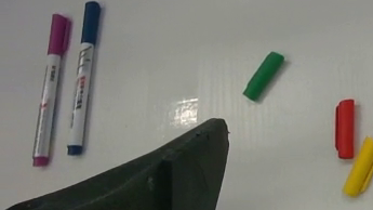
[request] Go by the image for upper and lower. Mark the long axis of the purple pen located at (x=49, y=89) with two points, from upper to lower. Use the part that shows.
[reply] (x=61, y=15) and (x=37, y=166)
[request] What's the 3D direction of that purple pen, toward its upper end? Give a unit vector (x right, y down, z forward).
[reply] [0.03, -0.96, 0.29]
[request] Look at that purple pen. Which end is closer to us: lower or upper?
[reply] lower
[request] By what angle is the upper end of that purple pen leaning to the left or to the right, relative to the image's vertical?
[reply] right by 9°
